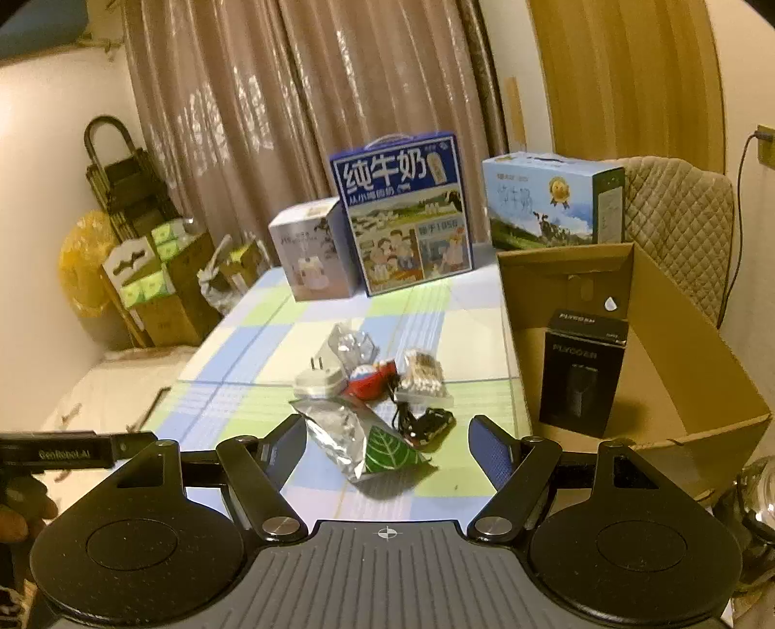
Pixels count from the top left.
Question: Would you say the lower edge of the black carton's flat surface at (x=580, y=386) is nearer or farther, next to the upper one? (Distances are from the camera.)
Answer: Farther.

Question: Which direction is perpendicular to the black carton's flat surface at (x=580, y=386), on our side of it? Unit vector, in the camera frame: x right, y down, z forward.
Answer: x=-0.56, y=0.53, z=-0.63

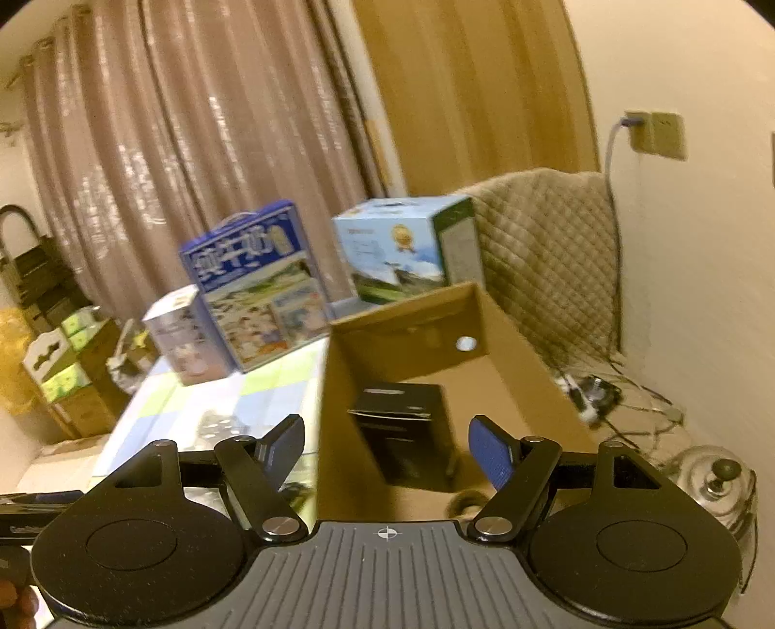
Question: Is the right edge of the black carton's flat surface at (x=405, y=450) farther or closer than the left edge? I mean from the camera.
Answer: Closer.

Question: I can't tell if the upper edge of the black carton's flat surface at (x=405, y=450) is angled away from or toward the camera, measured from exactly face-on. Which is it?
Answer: Toward.

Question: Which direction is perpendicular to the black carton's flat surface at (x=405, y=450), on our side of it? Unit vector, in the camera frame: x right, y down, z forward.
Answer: x=-0.31, y=0.54, z=-0.78

